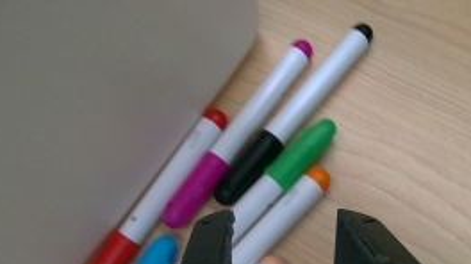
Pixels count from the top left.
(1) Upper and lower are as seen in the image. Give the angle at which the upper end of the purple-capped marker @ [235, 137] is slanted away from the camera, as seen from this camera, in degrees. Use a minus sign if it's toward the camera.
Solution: 17
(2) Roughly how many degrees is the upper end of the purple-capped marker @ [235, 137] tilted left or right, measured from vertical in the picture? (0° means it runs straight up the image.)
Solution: 38° right
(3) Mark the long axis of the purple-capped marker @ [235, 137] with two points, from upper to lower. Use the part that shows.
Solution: [307, 43] and [167, 225]
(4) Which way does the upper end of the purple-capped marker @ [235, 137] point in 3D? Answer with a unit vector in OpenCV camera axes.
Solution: (0.59, -0.75, 0.28)
